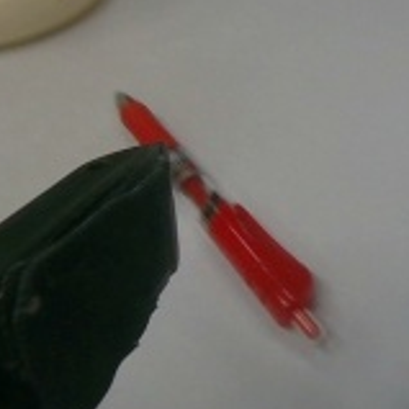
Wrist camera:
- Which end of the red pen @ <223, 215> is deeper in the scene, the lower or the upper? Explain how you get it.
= Ends: upper <120, 93>; lower <322, 333>
Axis, lower to upper (right, down, forward): [-0.45, -0.56, 0.70]
Result: the upper end
